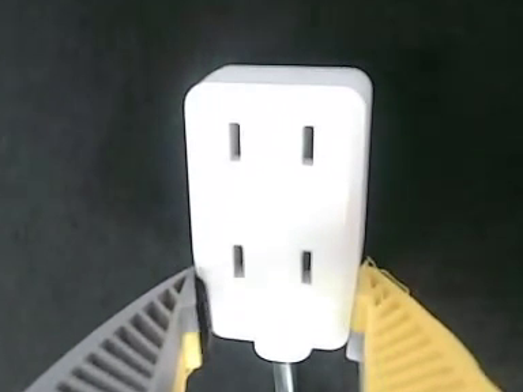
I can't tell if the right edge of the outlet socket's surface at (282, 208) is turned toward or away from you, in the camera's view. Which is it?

Toward.

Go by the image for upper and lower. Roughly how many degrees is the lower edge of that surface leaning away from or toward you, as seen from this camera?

27° away.

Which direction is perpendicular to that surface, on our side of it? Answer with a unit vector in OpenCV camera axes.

x=-0.18, y=0.44, z=-0.88

